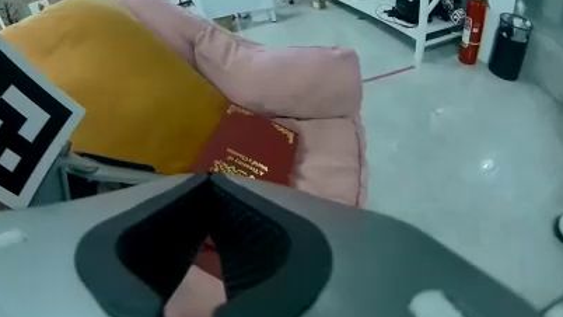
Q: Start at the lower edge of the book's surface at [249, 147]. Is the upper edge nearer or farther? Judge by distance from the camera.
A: farther
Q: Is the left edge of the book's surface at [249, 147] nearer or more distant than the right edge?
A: nearer
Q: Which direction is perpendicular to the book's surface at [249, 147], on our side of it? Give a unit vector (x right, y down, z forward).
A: [0.40, -0.41, -0.82]
